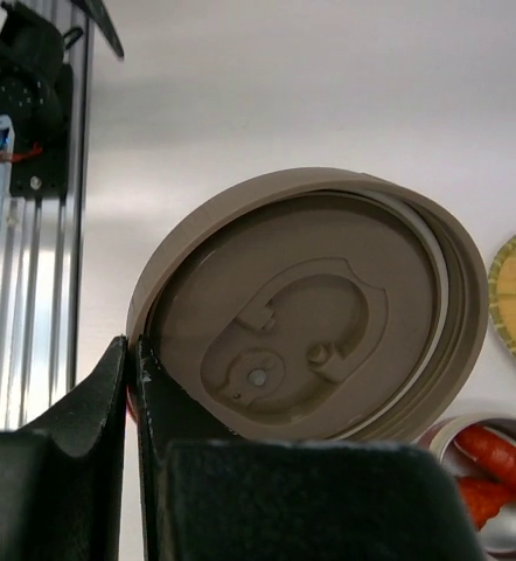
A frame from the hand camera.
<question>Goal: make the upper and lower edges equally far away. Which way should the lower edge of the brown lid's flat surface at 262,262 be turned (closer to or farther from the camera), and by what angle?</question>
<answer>turn it 26 degrees closer to the camera</answer>
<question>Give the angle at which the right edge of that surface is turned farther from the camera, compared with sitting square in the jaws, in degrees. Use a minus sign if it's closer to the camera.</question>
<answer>5</answer>
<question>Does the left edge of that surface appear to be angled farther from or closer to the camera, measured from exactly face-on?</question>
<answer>closer</answer>
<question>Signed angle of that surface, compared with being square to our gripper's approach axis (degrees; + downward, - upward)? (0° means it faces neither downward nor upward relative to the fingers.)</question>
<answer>-23</answer>
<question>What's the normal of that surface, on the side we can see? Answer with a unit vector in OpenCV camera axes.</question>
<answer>[0.31, 0.44, -0.84]</answer>
